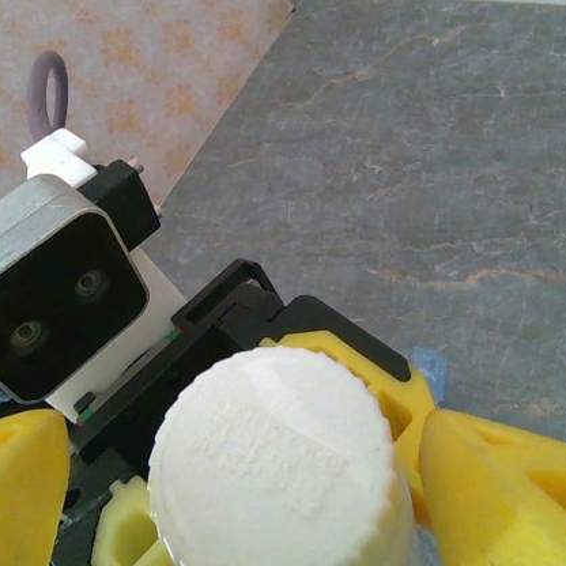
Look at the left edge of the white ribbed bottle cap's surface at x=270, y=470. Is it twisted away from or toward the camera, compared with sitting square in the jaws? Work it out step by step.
Normal (right, down, forward): x=-0.13, y=-0.53, z=-0.84
Line between the fingertips: x=1.00, y=0.00, z=0.07
Result: away from the camera
